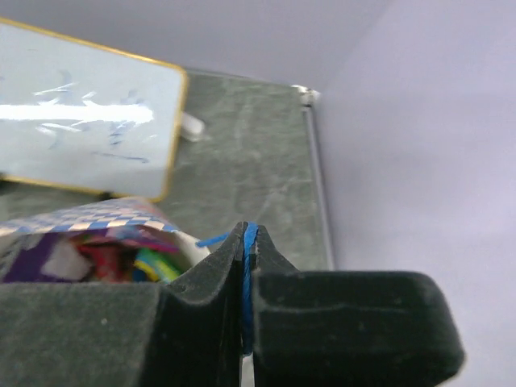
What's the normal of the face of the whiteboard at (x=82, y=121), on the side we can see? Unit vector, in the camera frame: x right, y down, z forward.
[0.22, 0.23, -0.95]
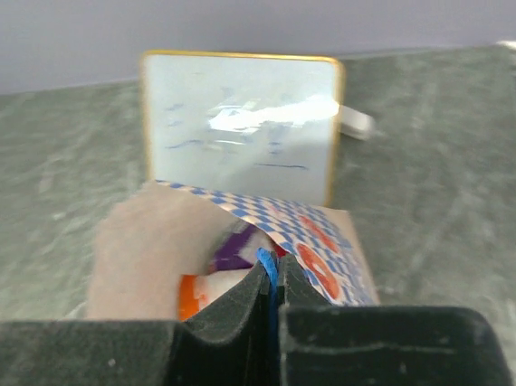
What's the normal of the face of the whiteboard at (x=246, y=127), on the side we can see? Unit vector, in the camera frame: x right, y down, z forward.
[-0.35, 0.25, -0.90]
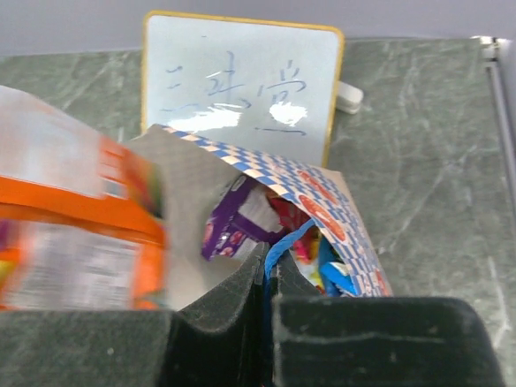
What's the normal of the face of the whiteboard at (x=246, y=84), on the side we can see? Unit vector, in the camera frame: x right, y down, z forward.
[-0.22, 0.21, -0.95]
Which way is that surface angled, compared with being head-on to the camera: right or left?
left
